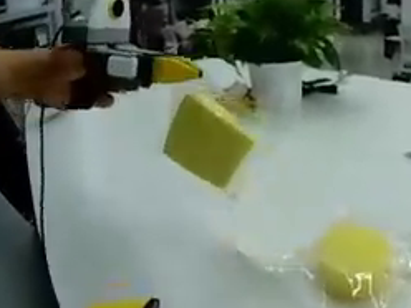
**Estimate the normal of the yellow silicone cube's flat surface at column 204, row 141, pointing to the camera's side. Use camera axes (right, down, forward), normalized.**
x=-0.39, y=0.33, z=-0.86

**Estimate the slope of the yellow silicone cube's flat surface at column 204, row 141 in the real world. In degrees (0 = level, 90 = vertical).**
86°

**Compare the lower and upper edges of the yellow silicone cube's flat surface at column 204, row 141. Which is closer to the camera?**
upper

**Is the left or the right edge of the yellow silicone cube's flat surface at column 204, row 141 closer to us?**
right

